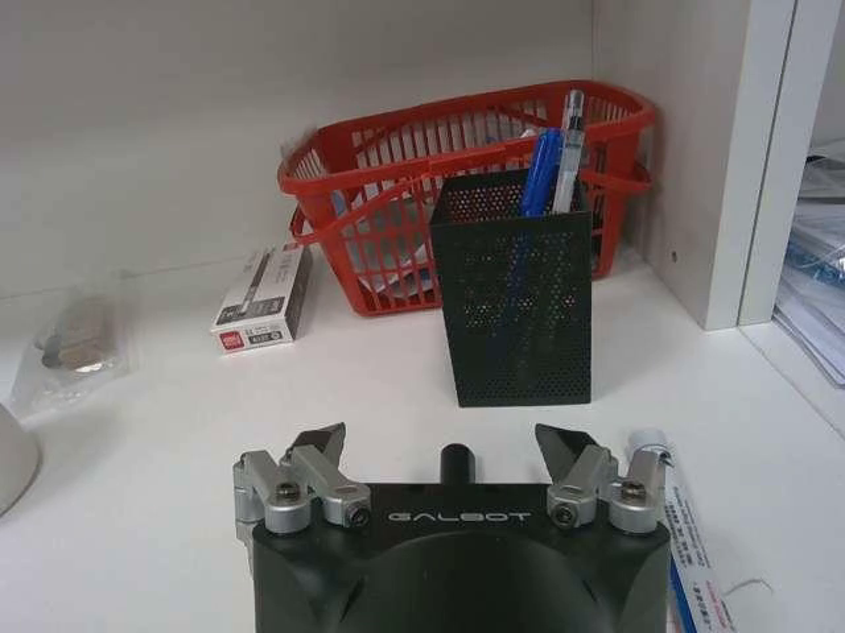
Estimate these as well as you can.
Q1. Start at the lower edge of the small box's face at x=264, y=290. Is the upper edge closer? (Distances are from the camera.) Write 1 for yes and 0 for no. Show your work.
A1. Normal (right, down, forward): x=-0.18, y=-0.83, z=-0.52
Result: 0

